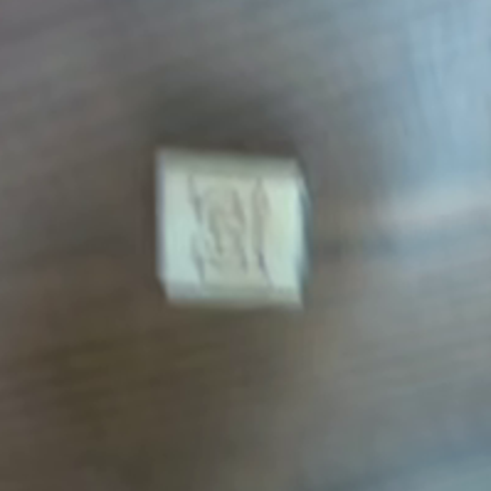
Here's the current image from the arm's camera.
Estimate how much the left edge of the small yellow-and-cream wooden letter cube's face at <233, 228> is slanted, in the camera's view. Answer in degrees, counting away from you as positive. 7
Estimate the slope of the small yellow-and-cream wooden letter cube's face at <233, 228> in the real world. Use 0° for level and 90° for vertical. 1 deg
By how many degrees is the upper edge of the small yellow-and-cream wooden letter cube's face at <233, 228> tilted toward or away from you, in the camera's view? Toward by 7 deg
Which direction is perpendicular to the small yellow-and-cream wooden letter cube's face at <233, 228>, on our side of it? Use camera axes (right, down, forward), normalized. x=-0.11, y=0.14, z=-0.98
